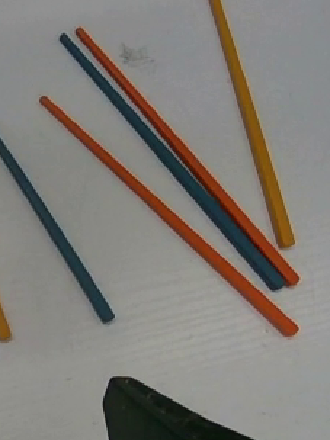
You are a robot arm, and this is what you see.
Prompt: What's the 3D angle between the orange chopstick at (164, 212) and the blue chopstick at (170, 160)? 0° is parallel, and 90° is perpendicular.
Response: 6°

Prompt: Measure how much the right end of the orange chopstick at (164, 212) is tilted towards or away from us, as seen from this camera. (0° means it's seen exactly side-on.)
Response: towards by 1°

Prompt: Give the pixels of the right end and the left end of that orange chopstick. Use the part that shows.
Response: (293, 334) and (41, 97)

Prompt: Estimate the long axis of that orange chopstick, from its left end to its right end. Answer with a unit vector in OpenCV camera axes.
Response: (0.71, 0.70, 0.00)

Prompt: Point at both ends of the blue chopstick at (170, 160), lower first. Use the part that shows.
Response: (280, 287) and (60, 36)

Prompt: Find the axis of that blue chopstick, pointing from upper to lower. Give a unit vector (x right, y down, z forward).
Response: (0.64, 0.77, -0.04)

